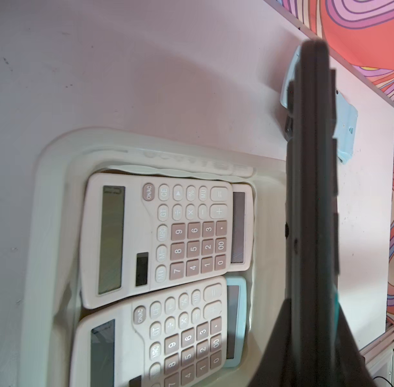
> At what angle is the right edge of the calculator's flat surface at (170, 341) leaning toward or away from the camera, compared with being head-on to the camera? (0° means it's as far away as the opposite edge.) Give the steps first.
Normal (right, down, forward): [0.30, 0.04, -0.95]
Result: Away from the camera by 19°
